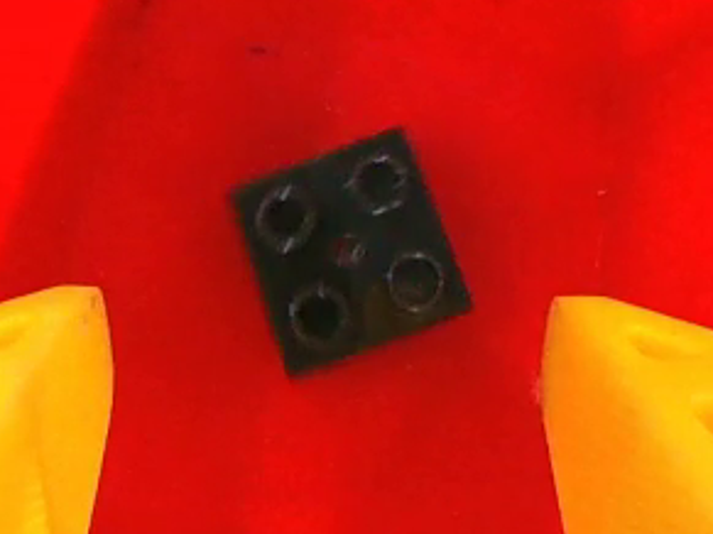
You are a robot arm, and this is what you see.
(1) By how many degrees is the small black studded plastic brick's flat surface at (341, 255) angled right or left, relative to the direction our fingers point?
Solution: Left by 4°.
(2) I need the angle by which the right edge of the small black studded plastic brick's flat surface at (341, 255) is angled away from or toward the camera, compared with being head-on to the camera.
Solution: Toward by 2°.
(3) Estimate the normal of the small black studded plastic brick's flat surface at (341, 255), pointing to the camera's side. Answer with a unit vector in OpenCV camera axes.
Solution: [-0.03, 0.01, -1.00]
